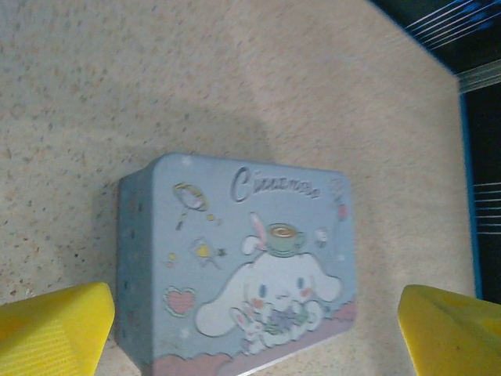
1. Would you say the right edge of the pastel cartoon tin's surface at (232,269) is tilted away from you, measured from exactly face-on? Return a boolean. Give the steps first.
Normal (right, down, forward): (0.61, -0.10, -0.78)
Result: True
